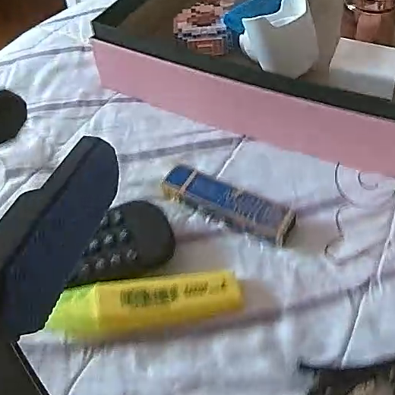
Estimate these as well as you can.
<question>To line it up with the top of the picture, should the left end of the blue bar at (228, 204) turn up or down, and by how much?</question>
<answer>Turn it 24° down.</answer>
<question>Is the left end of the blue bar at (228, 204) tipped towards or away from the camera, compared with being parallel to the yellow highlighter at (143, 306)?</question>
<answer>Away.</answer>
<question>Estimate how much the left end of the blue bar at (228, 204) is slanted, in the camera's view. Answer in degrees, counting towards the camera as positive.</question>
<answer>-20</answer>
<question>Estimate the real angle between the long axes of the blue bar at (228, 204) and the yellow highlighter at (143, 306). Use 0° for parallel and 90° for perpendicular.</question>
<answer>45°.</answer>
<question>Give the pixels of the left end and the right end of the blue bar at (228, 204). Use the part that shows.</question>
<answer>(166, 174) and (291, 232)</answer>
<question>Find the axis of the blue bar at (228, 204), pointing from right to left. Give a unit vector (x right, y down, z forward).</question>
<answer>x=-0.83, y=-0.40, z=0.40</answer>
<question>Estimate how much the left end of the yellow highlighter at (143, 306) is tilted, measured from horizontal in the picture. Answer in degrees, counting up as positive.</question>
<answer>-8</answer>
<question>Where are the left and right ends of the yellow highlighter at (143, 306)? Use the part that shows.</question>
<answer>(41, 317) and (245, 287)</answer>
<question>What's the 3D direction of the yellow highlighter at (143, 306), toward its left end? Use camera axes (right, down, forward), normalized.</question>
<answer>x=-0.98, y=0.20, z=-0.06</answer>
